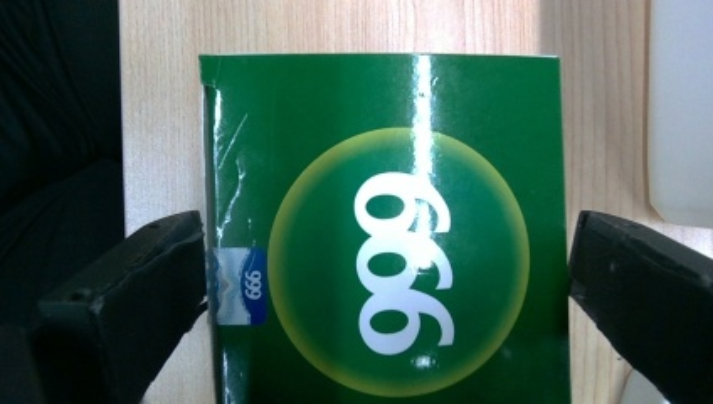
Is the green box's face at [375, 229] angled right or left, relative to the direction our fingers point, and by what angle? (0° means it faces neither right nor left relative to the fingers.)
Right by 4 deg.
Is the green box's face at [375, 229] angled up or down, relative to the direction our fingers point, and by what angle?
Up by 18 deg.
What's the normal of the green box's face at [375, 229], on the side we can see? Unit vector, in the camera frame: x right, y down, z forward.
(0.08, 0.00, -1.00)
